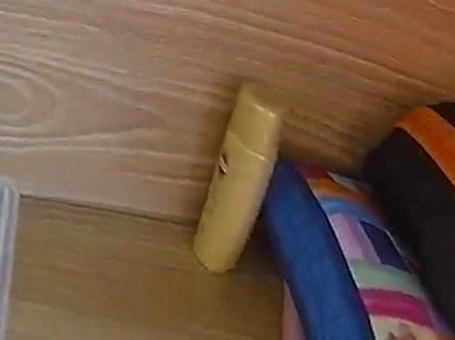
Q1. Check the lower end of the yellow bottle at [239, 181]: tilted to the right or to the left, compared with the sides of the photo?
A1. left

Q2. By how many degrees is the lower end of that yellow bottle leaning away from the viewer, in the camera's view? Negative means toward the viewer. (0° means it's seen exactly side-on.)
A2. 23

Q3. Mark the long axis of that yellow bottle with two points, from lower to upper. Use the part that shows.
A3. [210, 272] and [263, 90]

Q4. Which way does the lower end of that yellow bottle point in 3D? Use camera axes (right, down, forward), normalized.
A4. [-0.27, 0.89, 0.37]

